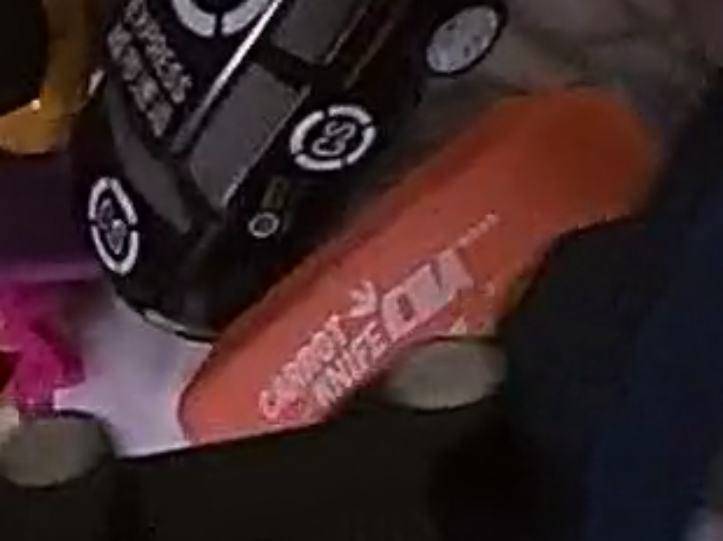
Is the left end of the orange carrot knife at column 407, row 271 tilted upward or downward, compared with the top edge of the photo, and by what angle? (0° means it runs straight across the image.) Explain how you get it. Ends: left column 183, row 437; right column 635, row 101
Result: down by 37°
